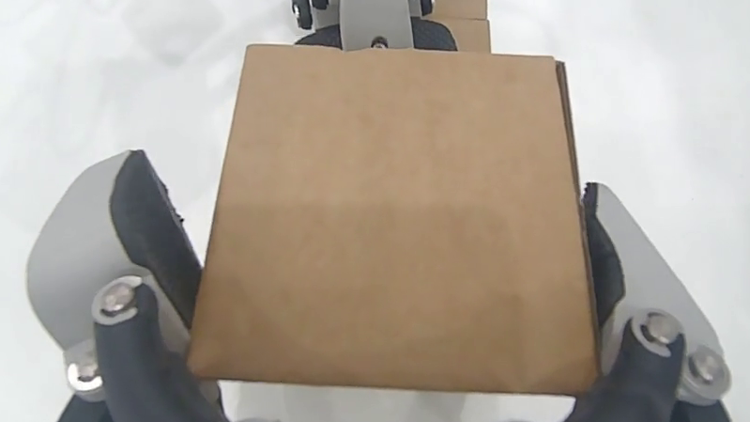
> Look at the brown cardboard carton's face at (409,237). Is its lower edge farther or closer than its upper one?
closer
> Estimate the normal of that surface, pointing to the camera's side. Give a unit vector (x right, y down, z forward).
(-0.06, -0.32, -0.95)
